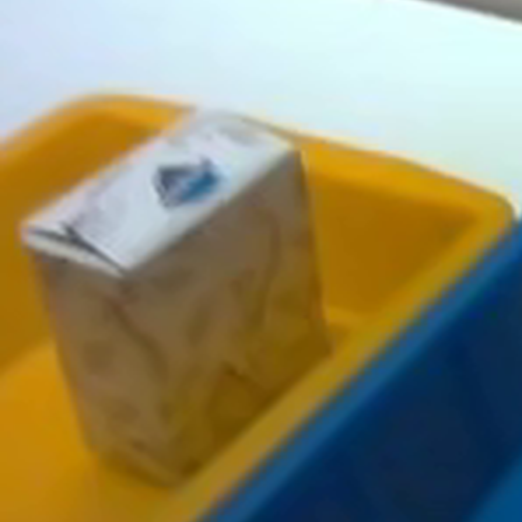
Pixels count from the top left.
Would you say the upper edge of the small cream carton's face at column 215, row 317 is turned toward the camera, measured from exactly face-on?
yes
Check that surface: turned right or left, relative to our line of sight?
right
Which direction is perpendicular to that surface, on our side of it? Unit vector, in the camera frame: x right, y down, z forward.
[0.73, 0.43, -0.53]
